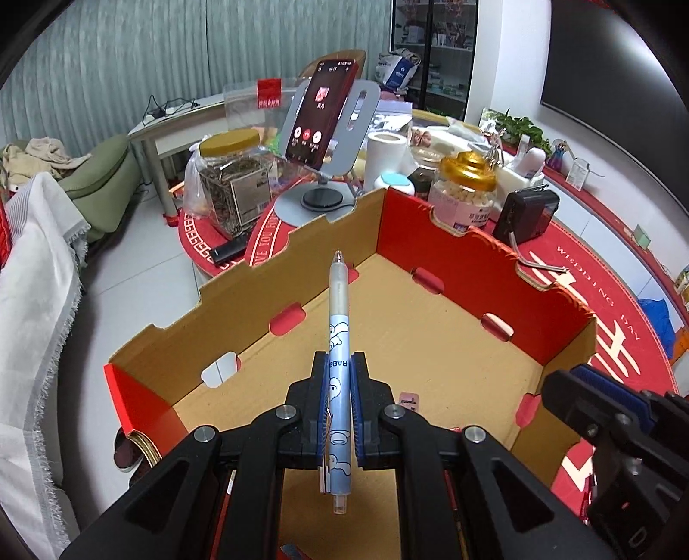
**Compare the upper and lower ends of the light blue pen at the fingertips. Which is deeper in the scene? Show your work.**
Ends: lower x=340, y=514; upper x=338, y=250
Axis, upper to lower (right, down, forward): [0.02, 0.76, -0.65]
Result: Upper

